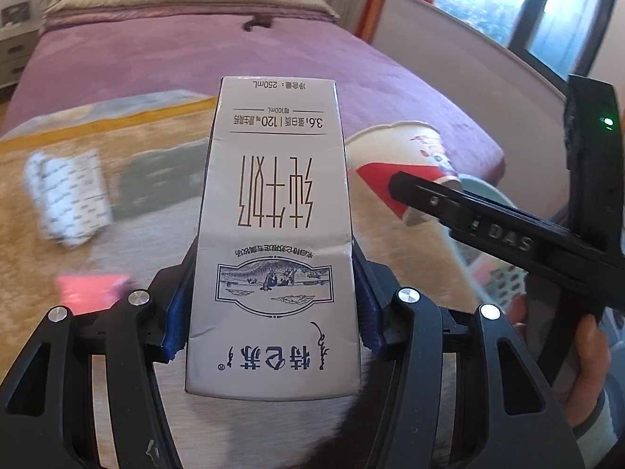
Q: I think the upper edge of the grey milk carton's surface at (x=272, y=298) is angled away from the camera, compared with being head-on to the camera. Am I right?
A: Yes
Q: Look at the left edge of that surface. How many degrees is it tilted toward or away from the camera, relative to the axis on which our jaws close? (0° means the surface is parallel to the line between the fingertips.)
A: Toward the camera by 2°
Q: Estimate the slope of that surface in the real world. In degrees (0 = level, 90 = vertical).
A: 14°
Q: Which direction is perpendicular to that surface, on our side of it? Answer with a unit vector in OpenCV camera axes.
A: x=0.16, y=-0.36, z=-0.92
